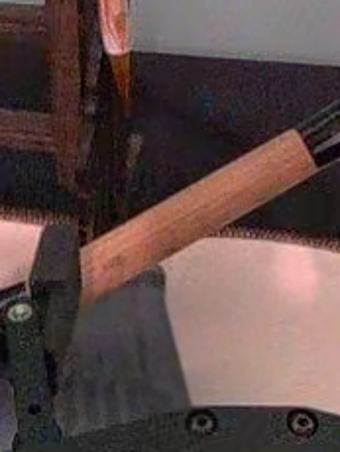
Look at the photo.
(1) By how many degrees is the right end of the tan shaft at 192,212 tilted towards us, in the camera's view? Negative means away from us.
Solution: 6
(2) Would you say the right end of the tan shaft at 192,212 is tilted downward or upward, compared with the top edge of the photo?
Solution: up
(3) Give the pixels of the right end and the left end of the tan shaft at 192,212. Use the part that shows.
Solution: 306,146 and 74,281
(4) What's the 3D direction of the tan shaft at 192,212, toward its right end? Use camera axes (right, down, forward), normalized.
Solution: [0.86, -0.49, -0.14]
